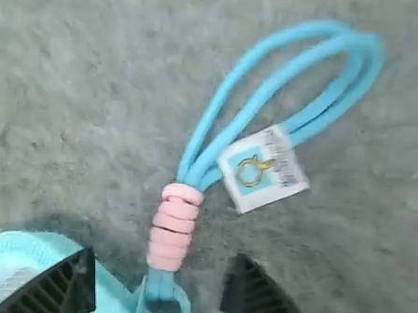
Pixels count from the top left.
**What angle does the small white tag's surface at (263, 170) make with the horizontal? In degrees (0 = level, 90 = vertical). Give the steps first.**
Normal (right, down, forward): [0.22, -0.14, -0.96]
Up: [0.17, -0.20, -0.96]
Result: 4 degrees

